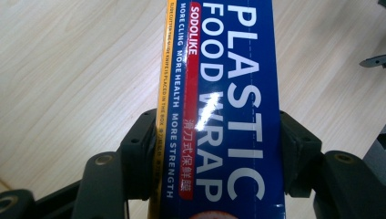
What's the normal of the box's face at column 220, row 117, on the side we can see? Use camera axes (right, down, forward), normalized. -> [0.04, -0.30, -0.95]
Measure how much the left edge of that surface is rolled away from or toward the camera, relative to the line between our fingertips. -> Toward the camera by 2 degrees.
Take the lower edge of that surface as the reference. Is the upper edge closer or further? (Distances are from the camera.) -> Further.
